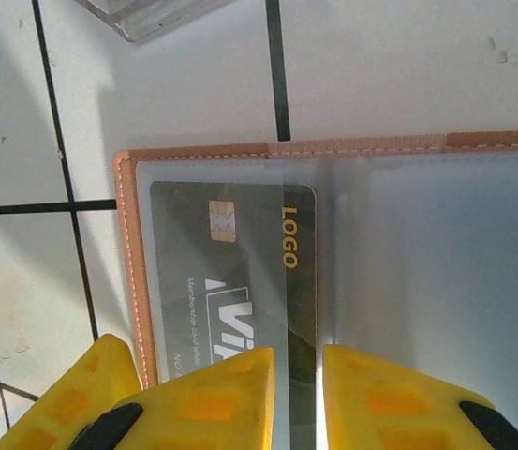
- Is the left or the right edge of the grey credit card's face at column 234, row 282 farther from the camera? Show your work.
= Normal (right, down, forward): [-0.53, 0.17, -0.83]
Result: the left edge
